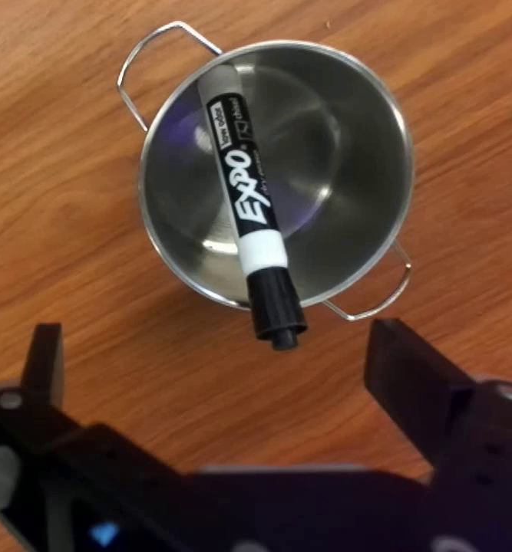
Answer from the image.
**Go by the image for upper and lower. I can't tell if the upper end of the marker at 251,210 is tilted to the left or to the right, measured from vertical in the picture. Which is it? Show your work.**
Ends: upper 216,66; lower 285,349
Result: left

